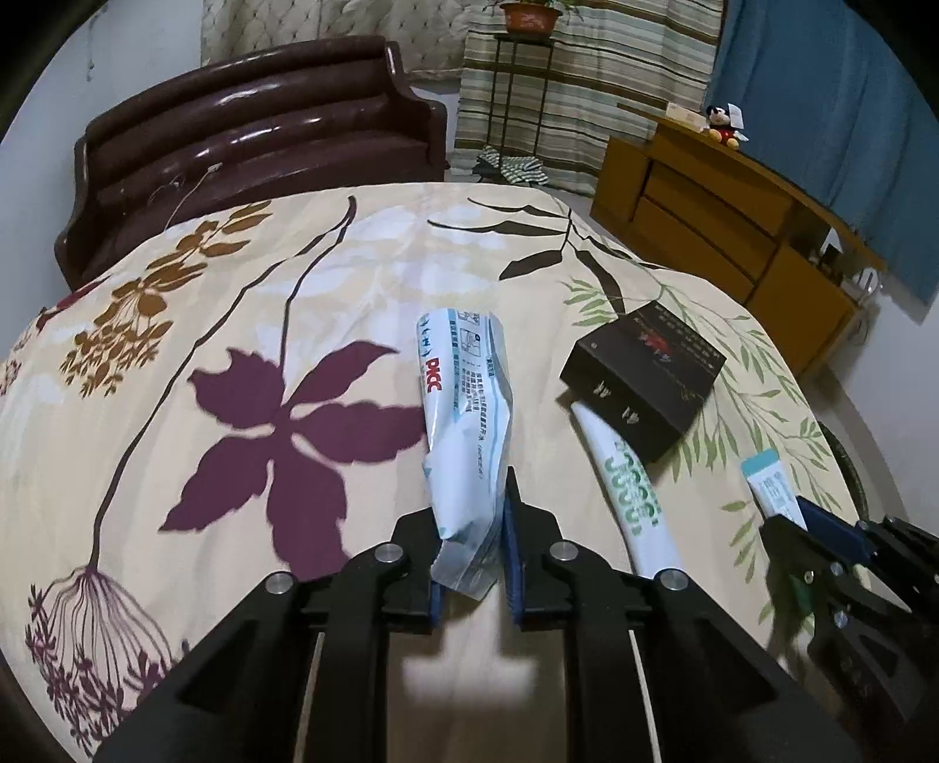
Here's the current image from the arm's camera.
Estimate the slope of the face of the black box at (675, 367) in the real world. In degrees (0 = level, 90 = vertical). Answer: 9°.
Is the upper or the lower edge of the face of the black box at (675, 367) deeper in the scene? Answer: The upper edge.
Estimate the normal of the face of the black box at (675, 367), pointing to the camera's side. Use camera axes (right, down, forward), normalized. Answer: (0.21, -0.68, -0.70)
